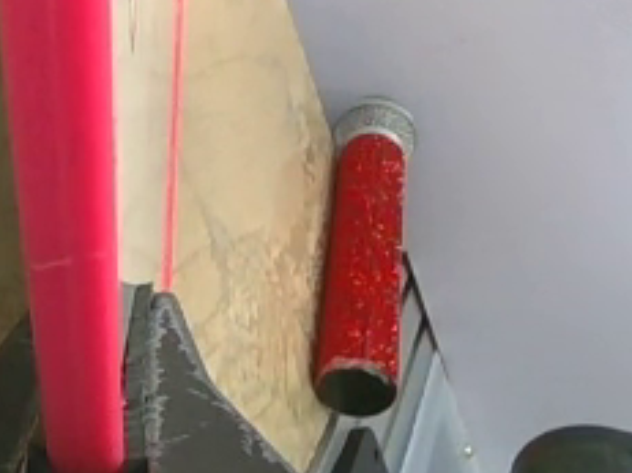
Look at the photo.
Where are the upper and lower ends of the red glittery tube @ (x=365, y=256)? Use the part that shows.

(x=373, y=99) and (x=357, y=416)

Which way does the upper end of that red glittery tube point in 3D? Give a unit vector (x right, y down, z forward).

x=0.07, y=-0.67, z=0.74

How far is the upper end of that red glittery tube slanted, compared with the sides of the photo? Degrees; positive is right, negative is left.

3

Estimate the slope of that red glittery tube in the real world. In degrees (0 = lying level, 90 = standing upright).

0 degrees

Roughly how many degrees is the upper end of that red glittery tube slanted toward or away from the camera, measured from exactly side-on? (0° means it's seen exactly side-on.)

48 degrees away

